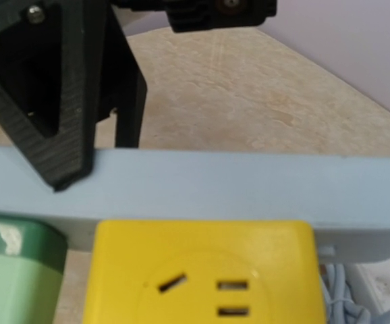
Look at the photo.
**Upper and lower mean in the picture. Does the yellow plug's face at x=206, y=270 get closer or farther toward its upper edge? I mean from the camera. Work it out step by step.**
Normal (right, down, forward): (-0.01, -0.59, -0.81)
Result: Farther.

